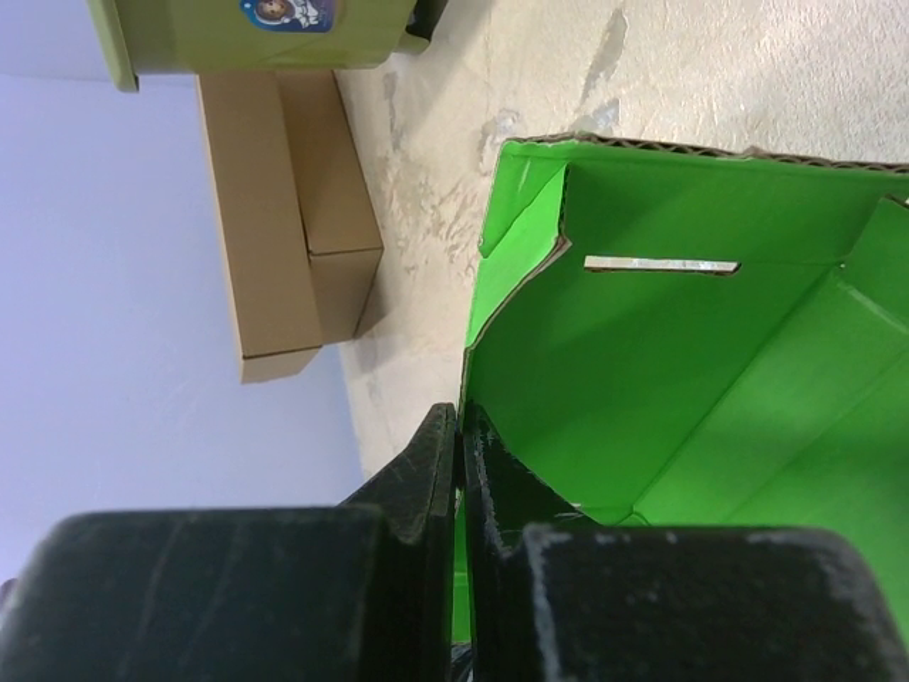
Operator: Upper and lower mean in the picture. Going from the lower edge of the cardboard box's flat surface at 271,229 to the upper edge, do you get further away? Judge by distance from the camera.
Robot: yes
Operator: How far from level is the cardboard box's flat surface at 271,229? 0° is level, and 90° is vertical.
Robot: 86°
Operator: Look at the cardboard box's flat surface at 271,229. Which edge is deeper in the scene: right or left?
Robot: right
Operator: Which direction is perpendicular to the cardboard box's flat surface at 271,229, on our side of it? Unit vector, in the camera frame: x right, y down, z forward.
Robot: x=0.42, y=-0.19, z=-0.89
